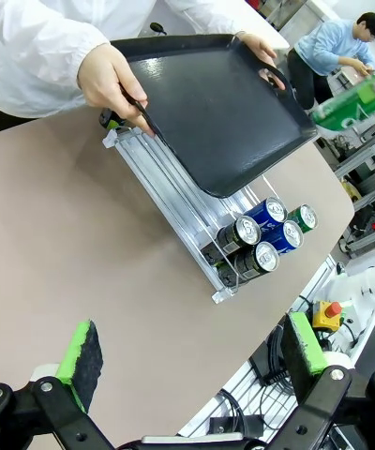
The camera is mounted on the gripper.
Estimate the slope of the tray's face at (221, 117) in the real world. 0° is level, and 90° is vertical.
2 deg.

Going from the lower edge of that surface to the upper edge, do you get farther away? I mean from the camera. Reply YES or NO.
YES

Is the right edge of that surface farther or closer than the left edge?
Farther.

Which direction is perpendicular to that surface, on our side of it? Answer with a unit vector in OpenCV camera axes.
x=0.48, y=-0.36, z=-0.80

